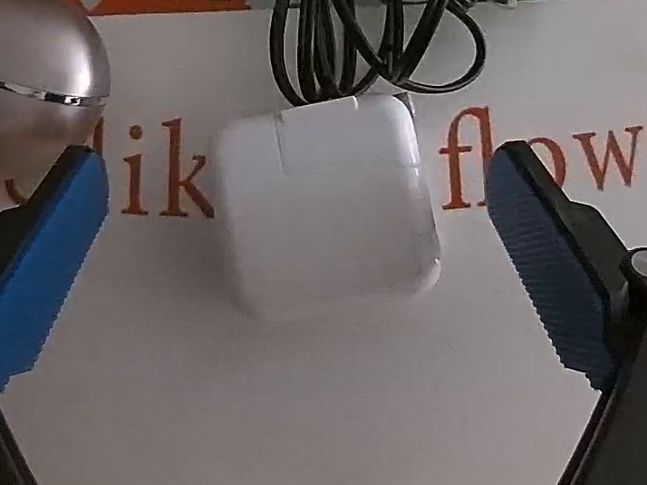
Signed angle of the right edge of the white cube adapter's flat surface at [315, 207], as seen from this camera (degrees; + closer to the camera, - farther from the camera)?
1

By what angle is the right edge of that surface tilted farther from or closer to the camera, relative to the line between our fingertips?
3° closer to the camera.

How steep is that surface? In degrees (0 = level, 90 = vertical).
1°.

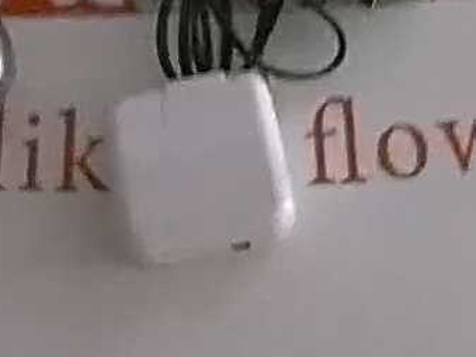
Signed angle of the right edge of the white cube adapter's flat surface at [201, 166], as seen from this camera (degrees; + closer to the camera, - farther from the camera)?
3

